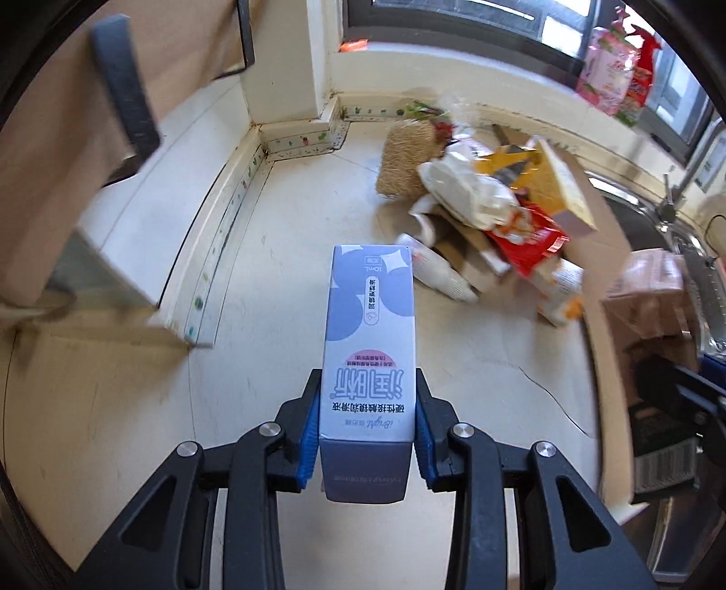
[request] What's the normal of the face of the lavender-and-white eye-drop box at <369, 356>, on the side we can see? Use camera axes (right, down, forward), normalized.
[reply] x=-0.06, y=-0.46, z=-0.89
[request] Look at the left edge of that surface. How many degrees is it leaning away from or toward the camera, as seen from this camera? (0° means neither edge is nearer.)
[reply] 2 degrees away from the camera
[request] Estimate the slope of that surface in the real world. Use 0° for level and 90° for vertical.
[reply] 4 degrees
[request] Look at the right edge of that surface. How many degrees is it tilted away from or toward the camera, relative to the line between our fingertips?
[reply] 4 degrees toward the camera
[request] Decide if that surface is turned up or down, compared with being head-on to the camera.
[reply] up
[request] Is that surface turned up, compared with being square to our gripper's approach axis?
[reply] yes
